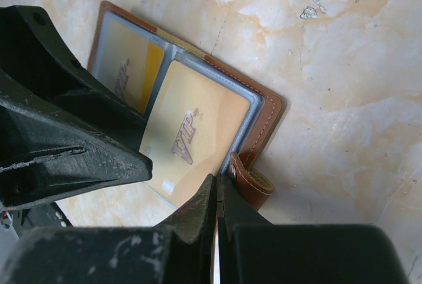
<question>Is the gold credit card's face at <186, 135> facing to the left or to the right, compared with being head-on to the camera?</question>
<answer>left</answer>
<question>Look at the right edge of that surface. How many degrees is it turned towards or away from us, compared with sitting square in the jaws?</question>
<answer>towards by 26 deg</answer>
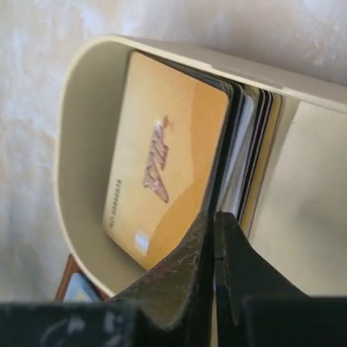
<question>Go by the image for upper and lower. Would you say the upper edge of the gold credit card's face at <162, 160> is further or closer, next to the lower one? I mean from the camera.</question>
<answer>closer</answer>
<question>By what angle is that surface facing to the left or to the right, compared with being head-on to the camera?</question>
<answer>left by 48 deg</answer>
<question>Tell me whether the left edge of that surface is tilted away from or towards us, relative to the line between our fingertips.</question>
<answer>away</answer>
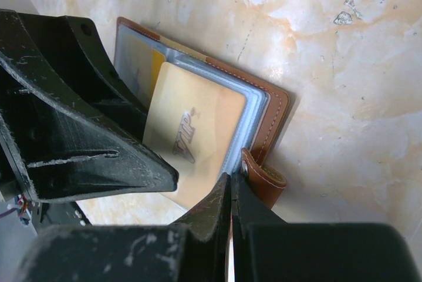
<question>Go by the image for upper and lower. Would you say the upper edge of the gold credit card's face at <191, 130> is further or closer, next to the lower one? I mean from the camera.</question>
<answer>closer</answer>
